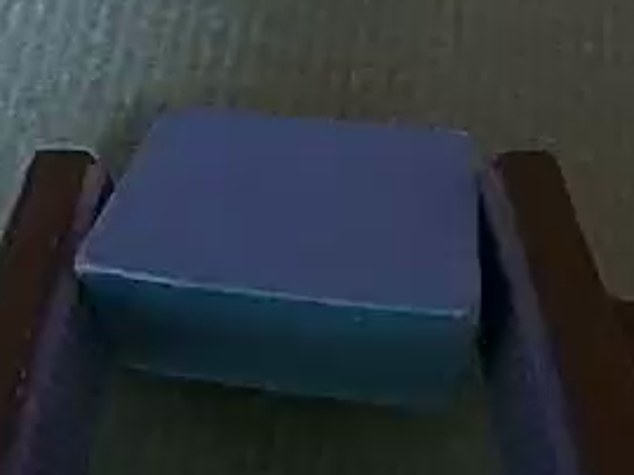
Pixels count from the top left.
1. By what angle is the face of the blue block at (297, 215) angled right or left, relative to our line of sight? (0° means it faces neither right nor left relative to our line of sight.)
right by 3°
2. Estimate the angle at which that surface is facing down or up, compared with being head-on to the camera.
up by 56°
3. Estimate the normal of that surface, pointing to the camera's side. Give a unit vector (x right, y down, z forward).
x=0.04, y=-0.82, z=-0.58
